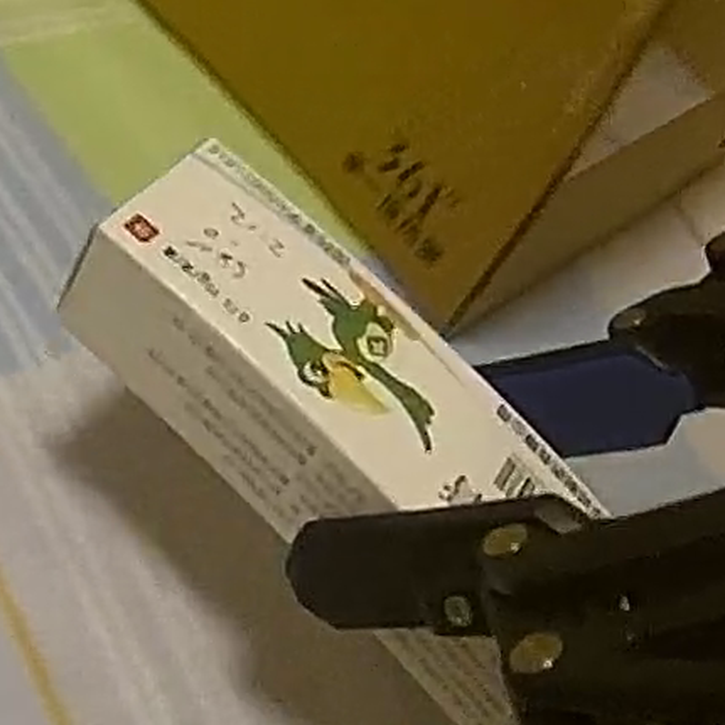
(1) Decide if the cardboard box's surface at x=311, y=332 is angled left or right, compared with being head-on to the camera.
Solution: Right
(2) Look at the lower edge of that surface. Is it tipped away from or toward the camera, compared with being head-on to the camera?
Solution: Toward
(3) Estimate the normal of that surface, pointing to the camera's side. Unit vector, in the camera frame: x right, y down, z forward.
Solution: (0.48, -0.56, -0.68)
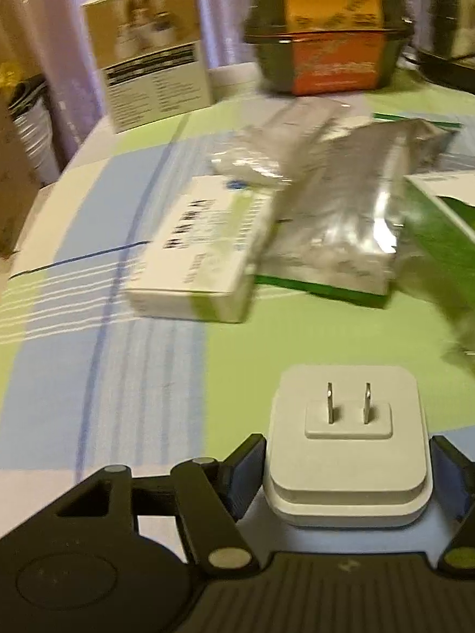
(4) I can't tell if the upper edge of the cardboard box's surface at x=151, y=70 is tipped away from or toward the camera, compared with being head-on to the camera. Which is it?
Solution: Toward
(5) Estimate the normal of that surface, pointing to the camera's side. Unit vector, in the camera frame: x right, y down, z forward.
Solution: (0.17, 0.74, -0.65)
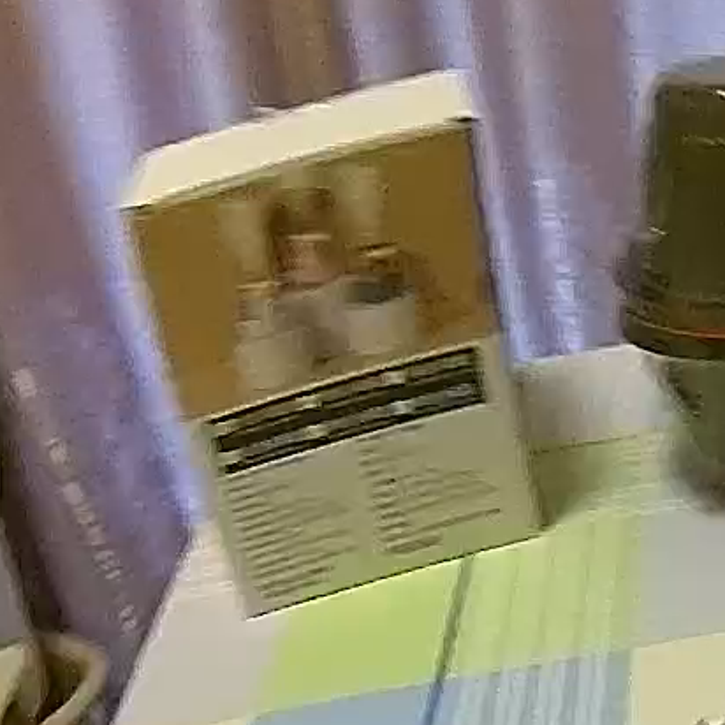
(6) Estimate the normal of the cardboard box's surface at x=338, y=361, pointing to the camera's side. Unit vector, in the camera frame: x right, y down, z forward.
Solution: (0.01, 0.34, -0.94)
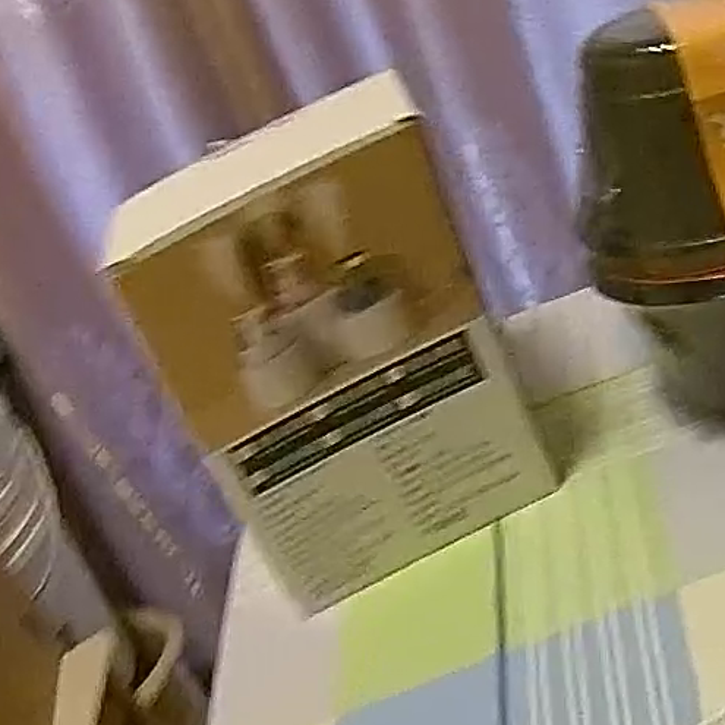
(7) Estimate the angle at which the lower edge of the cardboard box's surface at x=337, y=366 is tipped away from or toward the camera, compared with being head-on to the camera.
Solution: Away by 22°
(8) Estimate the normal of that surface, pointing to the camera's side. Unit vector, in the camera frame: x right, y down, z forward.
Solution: (0.10, 0.37, -0.92)
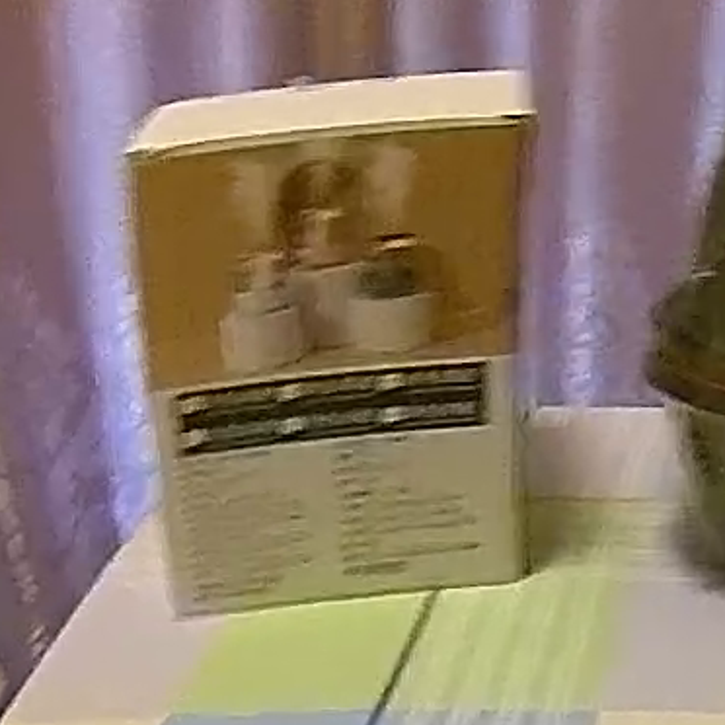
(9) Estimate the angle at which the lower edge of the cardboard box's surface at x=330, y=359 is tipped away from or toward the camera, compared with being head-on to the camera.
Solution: Away by 17°
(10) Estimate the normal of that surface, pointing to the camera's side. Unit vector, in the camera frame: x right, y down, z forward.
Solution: (-0.04, 0.30, -0.95)
